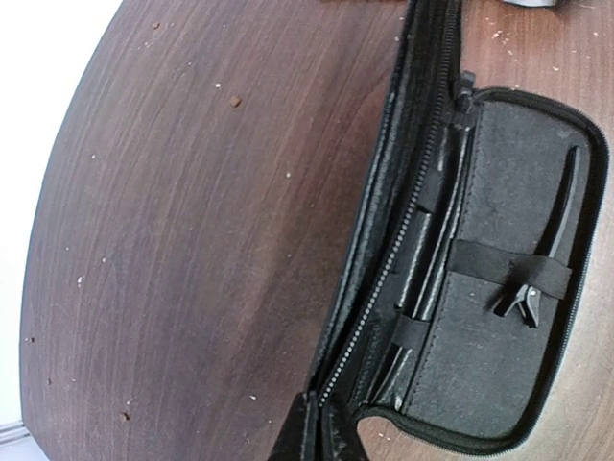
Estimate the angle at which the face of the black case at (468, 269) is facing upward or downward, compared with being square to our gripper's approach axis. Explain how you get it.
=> Normal (right, down, forward): x=-0.32, y=-0.08, z=-0.94
Fingers: x=0.03, y=-0.38, z=0.92
Result: 28° up.
